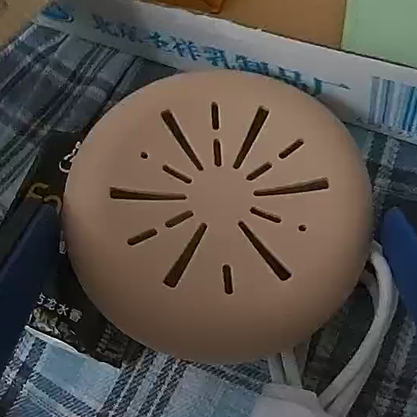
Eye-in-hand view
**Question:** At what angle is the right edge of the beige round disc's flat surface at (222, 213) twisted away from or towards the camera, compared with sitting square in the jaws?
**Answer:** 2 degrees towards the camera.

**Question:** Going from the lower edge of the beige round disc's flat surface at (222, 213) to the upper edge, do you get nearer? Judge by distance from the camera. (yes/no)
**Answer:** No.

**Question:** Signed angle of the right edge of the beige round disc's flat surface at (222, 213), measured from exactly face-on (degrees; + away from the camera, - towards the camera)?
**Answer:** -1

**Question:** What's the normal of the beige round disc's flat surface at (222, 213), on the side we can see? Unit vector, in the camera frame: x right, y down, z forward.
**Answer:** (-0.04, -0.34, -0.94)

